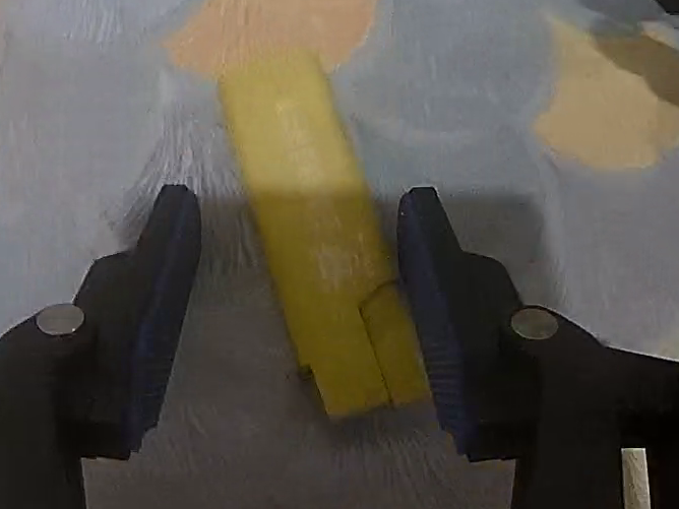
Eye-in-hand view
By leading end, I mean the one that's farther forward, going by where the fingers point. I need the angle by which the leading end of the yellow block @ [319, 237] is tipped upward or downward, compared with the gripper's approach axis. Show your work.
Ends: upper [260, 58]; lower [380, 414]
Axis, lower to upper (right, down, forward): (-0.32, -0.92, 0.21)
Fingers: (-0.08, -0.57, 0.82)
Result: upward by 41 degrees
